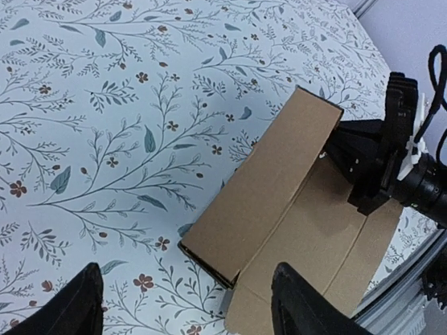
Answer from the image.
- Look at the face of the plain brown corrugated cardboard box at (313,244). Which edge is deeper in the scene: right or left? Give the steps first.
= Normal (right, down, forward): (0.08, -0.22, -0.97)
Result: right
